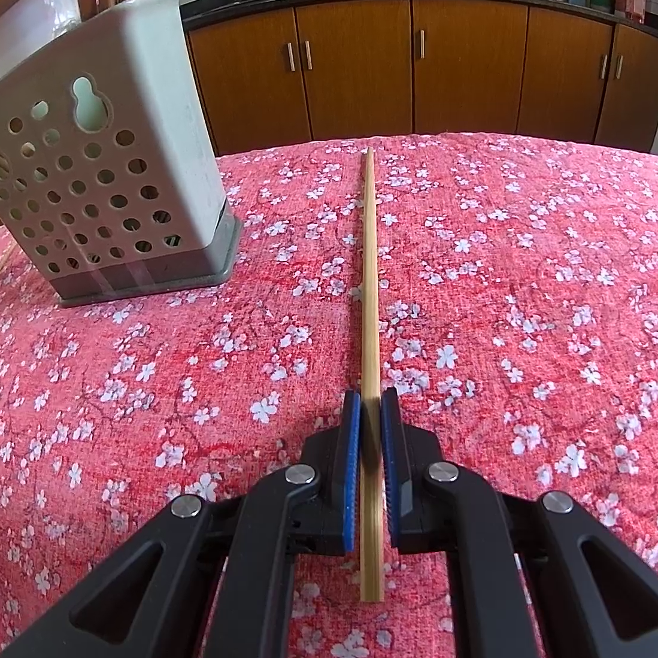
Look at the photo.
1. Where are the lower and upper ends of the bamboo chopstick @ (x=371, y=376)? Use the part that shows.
(x=372, y=602) and (x=369, y=147)
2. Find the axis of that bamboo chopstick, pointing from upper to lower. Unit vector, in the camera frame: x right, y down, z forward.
(-0.07, 0.79, -0.61)
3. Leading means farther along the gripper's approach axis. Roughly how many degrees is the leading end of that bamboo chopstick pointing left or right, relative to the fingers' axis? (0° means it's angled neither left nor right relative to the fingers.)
0 deg
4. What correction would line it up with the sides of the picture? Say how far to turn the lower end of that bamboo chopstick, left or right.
0 deg
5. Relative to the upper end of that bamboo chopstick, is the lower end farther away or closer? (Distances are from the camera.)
Closer
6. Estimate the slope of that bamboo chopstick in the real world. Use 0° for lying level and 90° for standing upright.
0 deg
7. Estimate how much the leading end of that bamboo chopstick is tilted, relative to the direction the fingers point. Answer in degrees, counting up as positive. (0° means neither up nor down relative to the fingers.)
34
